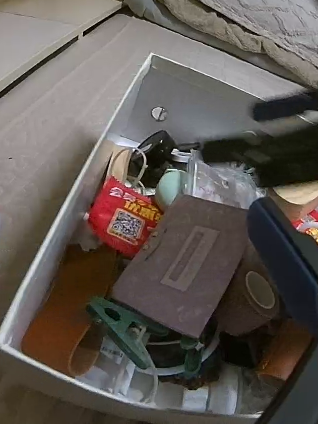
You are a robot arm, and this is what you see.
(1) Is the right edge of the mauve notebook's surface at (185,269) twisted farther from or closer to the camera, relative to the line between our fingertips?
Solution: closer
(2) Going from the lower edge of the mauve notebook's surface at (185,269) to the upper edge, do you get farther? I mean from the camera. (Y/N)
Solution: Y
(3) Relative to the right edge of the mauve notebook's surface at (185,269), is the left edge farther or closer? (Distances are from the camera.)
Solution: farther
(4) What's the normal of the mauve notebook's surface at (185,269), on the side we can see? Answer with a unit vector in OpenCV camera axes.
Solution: [-0.20, -0.60, -0.77]
